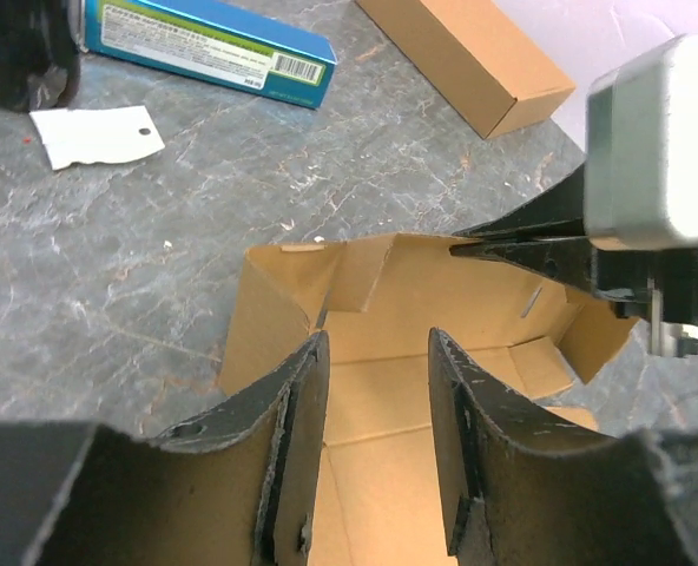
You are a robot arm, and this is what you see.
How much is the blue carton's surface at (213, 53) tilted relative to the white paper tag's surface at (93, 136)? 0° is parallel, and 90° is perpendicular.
84°
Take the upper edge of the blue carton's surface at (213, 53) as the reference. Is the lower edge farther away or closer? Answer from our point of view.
Farther away
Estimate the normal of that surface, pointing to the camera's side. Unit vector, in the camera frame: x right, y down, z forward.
[0.22, 0.79, -0.57]
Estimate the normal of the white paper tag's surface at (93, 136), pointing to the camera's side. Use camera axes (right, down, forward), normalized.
[0.31, -0.53, -0.79]
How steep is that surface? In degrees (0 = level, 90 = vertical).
5°
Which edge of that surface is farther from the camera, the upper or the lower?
Upper
